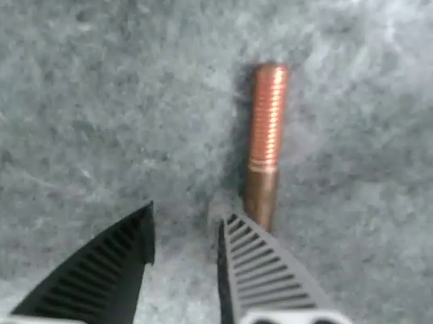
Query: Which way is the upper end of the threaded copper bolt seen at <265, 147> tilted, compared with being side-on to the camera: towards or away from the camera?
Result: Towards the camera
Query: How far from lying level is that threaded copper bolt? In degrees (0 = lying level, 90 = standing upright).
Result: 1 deg
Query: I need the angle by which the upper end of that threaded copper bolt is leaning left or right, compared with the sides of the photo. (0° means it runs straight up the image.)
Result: Right by 5 deg
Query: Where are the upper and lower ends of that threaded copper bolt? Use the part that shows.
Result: <272, 63> and <258, 230>
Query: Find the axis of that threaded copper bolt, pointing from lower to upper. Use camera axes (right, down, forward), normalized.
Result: (0.02, -0.91, -0.42)
